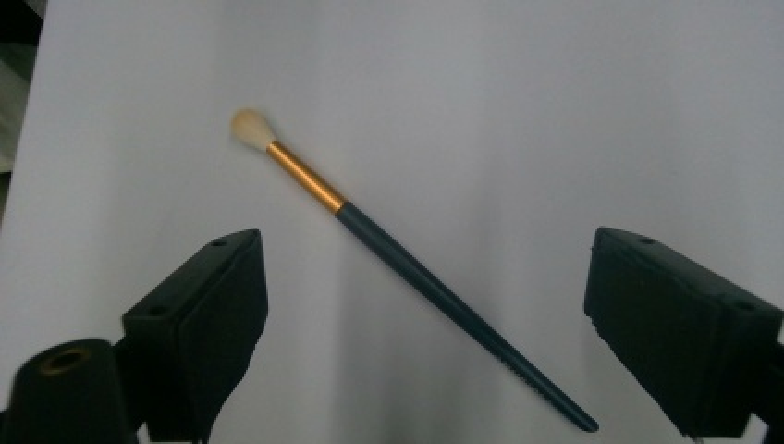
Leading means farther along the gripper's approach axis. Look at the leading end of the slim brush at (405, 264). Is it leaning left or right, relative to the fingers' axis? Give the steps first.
Ends: left (234, 114); right (595, 431)
Axis, right to left (right, down, forward): (-0.75, -0.65, 0.11)
Fingers: (-0.01, -0.31, 0.95)
Result: Left.

